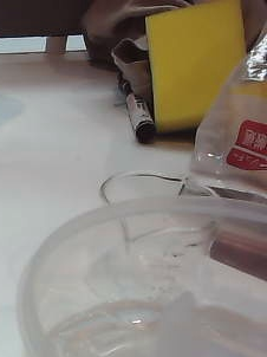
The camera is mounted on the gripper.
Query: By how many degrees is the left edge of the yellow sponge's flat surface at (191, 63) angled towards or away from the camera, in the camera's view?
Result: Away from the camera by 1 degree.
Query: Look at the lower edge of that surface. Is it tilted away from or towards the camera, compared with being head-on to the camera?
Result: Towards the camera.
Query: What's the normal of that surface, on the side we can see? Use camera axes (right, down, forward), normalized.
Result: x=-0.08, y=-0.31, z=-0.95
